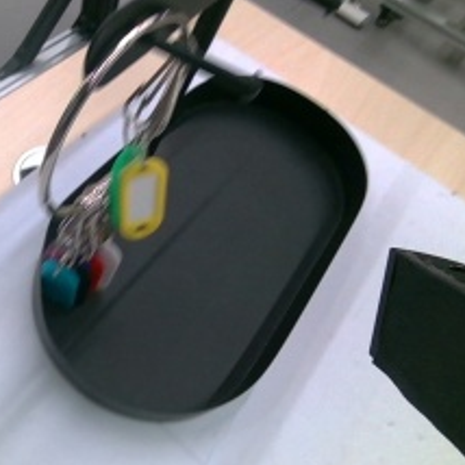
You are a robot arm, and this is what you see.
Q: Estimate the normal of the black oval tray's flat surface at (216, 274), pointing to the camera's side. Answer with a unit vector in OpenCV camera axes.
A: [0.39, -0.51, -0.77]
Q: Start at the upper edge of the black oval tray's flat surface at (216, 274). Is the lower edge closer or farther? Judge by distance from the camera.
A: closer
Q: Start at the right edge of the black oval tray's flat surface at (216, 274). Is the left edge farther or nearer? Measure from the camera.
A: nearer
